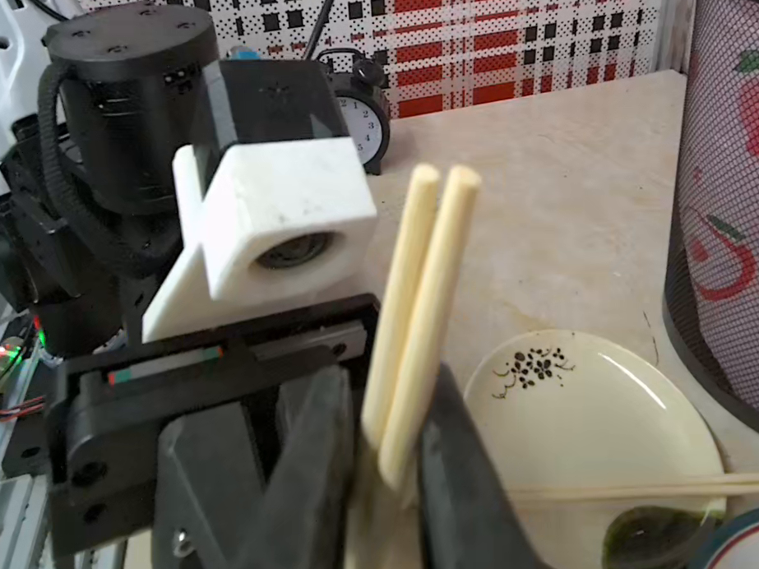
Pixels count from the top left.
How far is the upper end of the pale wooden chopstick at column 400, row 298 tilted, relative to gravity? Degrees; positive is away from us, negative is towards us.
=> 16
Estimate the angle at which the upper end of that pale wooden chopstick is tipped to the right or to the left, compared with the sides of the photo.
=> To the right by 13°
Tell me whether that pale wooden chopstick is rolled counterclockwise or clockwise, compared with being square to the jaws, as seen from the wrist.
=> Clockwise
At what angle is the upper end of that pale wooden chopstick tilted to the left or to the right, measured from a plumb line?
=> To the right by 15°
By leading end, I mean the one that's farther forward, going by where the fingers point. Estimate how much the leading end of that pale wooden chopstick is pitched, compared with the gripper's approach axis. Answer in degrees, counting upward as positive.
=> 73
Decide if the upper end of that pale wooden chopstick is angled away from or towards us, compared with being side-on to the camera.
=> Towards us
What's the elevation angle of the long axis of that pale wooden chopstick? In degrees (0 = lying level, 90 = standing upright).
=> 68°
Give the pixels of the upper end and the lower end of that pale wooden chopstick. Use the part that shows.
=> column 429, row 164 and column 365, row 451
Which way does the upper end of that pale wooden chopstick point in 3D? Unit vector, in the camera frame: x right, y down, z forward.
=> x=0.21, y=-0.87, z=-0.44
